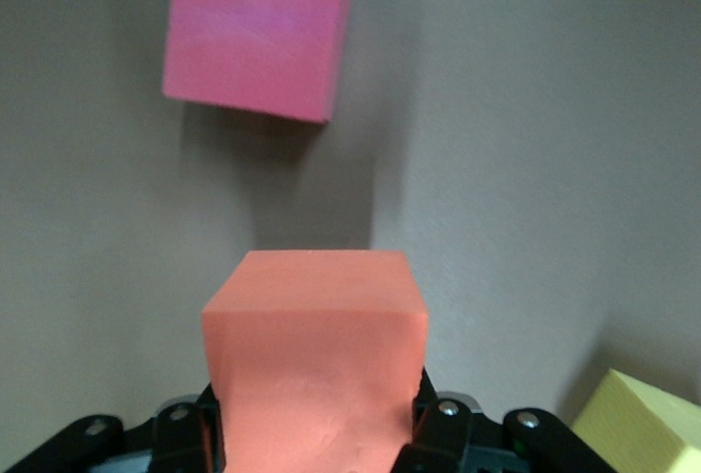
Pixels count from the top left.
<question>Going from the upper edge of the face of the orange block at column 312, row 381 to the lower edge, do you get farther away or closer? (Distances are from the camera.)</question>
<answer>Farther away.</answer>
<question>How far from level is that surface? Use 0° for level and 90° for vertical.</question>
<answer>1°.</answer>
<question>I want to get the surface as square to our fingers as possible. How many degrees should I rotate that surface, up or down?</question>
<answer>Turn it up by 5°.</answer>
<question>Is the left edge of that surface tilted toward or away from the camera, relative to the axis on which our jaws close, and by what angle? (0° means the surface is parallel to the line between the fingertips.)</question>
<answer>0°.</answer>
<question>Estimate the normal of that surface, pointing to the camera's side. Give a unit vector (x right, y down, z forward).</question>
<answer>x=0.01, y=0.25, z=-0.97</answer>
